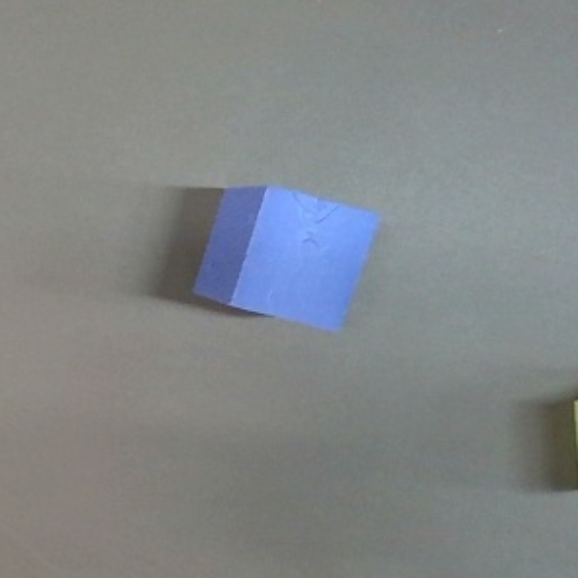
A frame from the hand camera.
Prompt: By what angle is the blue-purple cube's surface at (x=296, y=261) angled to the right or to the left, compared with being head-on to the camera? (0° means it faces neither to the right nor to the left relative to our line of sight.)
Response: to the right by 24 deg

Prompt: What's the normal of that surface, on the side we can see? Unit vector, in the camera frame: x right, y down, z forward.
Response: [0.40, 0.11, -0.91]

